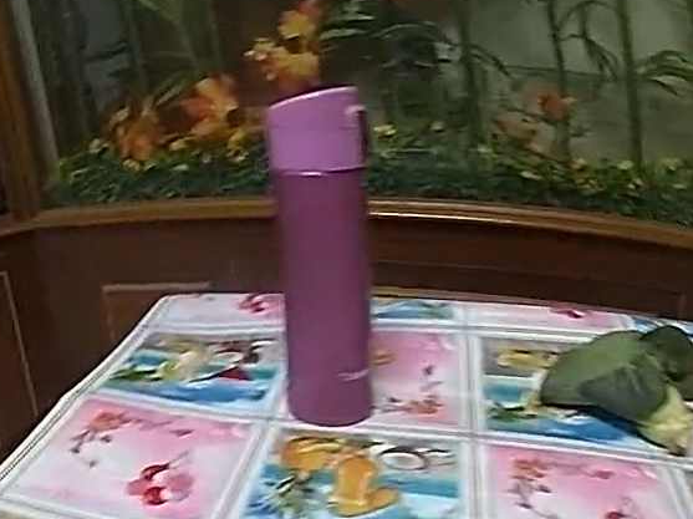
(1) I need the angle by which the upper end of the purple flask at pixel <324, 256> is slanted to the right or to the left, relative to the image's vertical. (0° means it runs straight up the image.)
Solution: Left by 4°.
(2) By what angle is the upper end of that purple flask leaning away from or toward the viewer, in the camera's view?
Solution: Toward by 16°.
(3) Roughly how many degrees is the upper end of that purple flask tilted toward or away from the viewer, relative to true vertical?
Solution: Toward by 1°.
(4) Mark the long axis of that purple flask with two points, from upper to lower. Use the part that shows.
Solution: <307, 89> and <330, 426>
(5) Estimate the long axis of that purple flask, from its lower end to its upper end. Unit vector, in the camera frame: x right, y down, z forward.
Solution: [-0.02, -0.96, -0.26]
